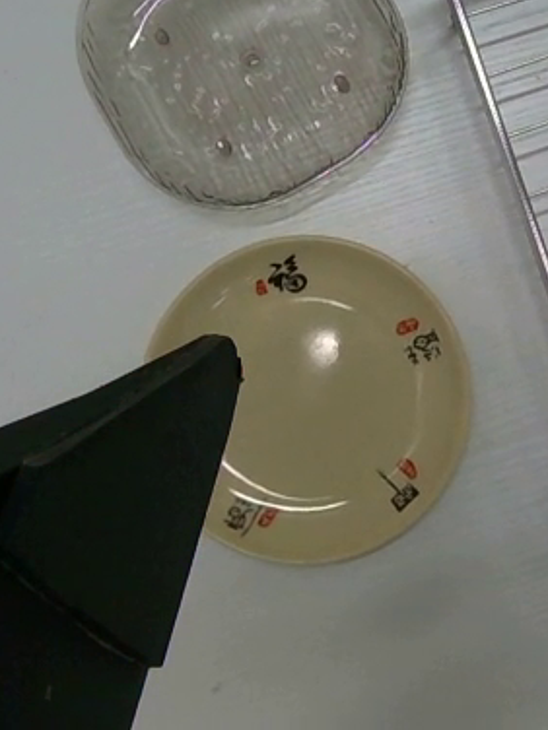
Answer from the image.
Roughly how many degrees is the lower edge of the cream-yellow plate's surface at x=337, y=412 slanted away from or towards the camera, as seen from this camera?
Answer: away by 6 degrees
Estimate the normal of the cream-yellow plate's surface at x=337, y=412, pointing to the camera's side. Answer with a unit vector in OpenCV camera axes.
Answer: (-0.20, 0.04, -0.98)
